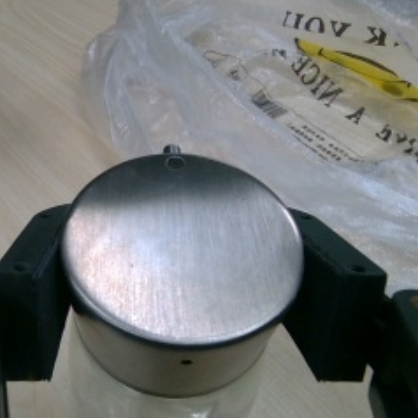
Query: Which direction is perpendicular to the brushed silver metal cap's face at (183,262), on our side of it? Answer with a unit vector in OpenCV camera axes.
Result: (0.17, -0.64, -0.75)
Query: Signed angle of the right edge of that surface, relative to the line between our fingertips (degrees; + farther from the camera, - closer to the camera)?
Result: 1
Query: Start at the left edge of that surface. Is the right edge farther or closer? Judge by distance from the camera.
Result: Farther.
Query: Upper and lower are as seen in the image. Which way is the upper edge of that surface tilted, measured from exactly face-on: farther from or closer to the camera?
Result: Farther.
